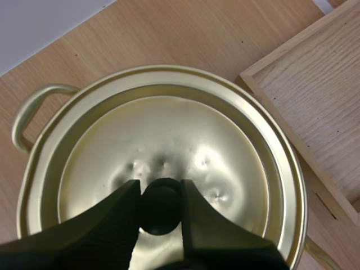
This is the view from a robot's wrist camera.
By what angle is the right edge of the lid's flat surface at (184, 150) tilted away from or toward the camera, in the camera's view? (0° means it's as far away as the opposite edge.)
1 deg toward the camera
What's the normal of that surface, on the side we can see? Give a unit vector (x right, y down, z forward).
(-0.04, -0.02, -1.00)
